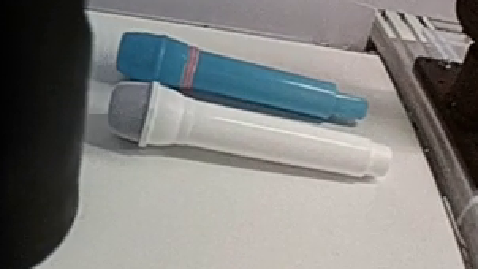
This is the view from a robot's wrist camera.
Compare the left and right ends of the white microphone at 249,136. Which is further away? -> right
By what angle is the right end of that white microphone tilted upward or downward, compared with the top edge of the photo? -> down by 11 degrees
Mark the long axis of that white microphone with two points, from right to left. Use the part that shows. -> 390,163 and 109,106
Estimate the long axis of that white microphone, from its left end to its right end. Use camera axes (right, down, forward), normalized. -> [0.94, 0.20, 0.27]
